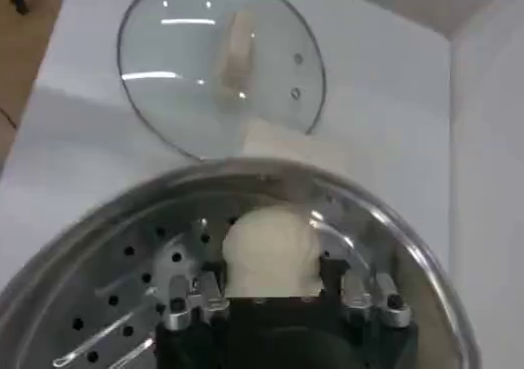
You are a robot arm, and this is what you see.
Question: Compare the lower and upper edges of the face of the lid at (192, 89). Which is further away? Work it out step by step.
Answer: Normal (right, down, forward): (0.28, -0.26, -0.92)
Result: upper

